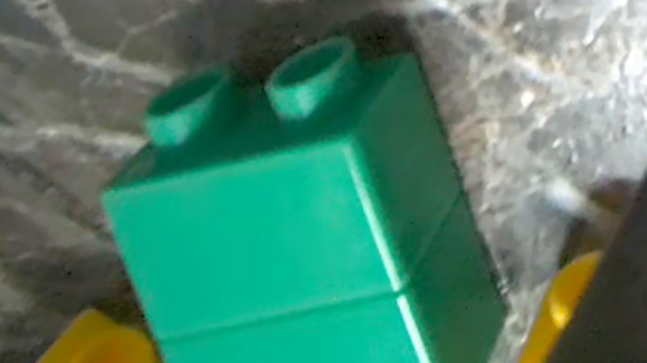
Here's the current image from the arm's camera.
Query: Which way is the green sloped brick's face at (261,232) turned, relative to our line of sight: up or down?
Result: Down
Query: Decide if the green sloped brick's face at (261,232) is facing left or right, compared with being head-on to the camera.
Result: Left
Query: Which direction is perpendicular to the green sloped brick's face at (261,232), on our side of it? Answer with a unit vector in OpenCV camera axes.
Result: x=-0.43, y=0.58, z=-0.69
